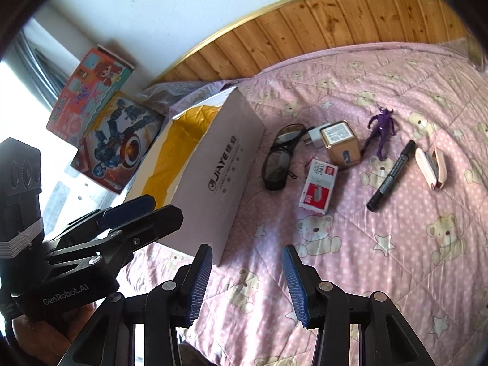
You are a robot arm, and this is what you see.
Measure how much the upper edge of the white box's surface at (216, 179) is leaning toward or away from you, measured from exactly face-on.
away by 4°
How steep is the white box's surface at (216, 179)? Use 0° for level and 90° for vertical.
89°
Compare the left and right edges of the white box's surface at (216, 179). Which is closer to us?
left
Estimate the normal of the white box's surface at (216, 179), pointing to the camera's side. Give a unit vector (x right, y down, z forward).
(0.80, -0.03, -0.60)
